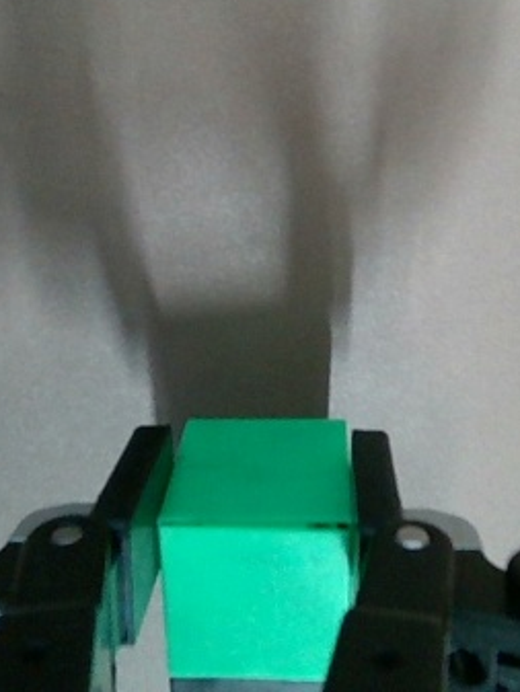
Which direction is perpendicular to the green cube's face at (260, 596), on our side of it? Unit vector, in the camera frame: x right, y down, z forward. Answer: x=-0.06, y=0.40, z=-0.91
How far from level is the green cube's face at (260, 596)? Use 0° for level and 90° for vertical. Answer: 12 degrees
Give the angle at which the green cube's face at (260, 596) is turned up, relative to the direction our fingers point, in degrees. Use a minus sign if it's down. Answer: -9
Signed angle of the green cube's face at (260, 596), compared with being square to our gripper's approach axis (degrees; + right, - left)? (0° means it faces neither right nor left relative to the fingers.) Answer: 0
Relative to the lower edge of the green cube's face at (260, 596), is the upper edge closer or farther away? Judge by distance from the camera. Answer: closer
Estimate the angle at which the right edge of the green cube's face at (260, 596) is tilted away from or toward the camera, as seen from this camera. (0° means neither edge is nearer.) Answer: 4 degrees toward
